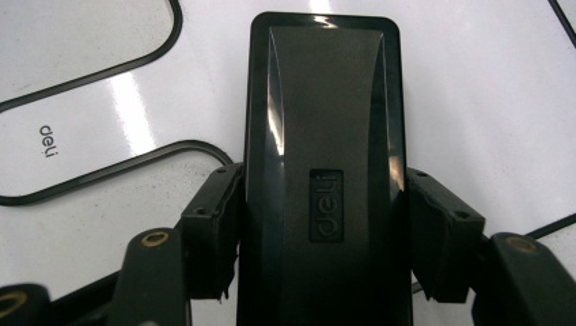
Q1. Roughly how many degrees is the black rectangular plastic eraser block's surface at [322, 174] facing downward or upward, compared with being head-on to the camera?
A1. Upward by 7 degrees

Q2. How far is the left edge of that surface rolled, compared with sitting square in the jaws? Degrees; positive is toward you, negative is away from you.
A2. 2

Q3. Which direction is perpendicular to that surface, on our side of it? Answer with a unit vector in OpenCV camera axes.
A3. [0.04, -0.16, -0.99]

